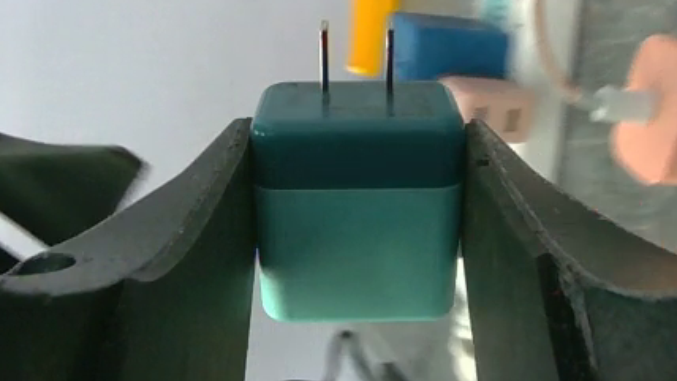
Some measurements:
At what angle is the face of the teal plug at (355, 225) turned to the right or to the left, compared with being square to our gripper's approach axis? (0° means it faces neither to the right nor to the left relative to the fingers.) 1 degree to the right
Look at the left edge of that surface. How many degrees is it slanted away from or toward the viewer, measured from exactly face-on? 1 degree away from the viewer
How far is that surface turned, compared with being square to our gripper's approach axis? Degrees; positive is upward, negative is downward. 31
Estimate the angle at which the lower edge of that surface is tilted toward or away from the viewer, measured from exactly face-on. 33 degrees away from the viewer
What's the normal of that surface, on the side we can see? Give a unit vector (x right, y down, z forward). (-0.03, 0.51, -0.86)
